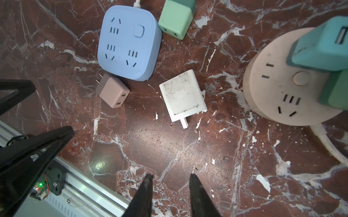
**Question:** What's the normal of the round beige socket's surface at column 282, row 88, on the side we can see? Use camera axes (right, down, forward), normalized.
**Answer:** x=-0.25, y=0.08, z=-0.96

